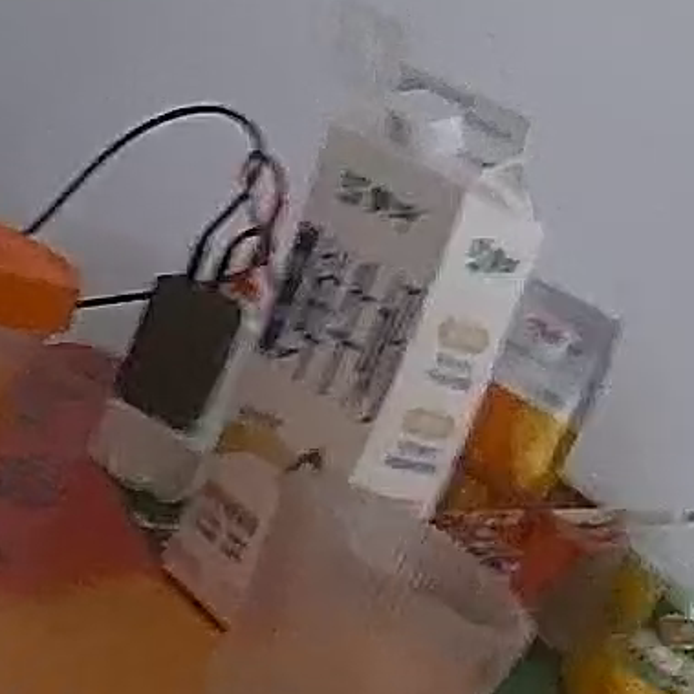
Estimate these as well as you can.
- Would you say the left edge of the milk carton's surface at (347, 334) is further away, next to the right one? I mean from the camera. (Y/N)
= Y
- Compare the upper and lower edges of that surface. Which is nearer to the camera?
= The lower edge.
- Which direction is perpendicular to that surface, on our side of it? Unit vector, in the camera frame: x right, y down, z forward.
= (-0.54, -0.15, -0.83)
